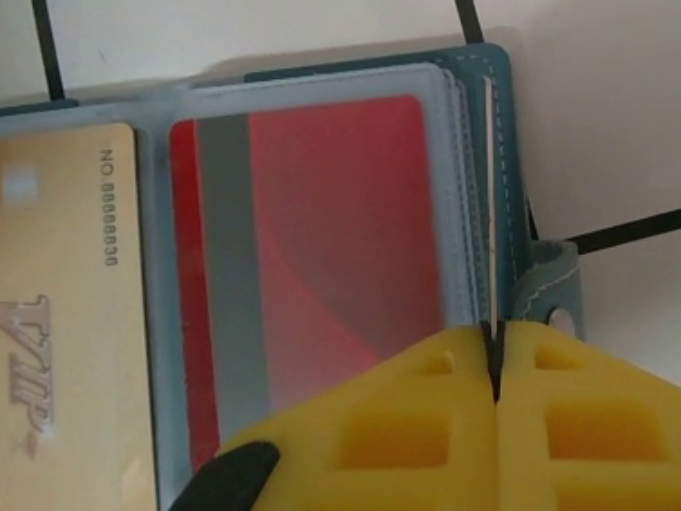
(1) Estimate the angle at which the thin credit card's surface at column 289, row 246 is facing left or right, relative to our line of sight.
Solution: left by 21 degrees
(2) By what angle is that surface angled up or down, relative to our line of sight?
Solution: down by 5 degrees
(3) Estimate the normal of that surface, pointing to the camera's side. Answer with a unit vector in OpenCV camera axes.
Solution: (-0.30, 0.10, -0.95)
